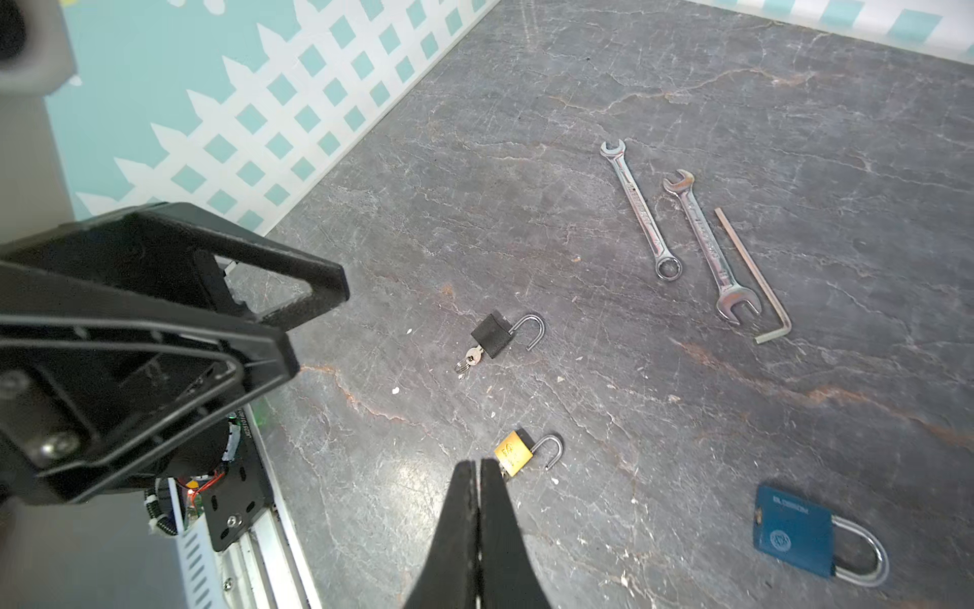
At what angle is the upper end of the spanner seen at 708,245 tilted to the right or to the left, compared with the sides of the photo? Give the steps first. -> Ends: upper 674,171; lower 745,323
Result: To the left by 25°.
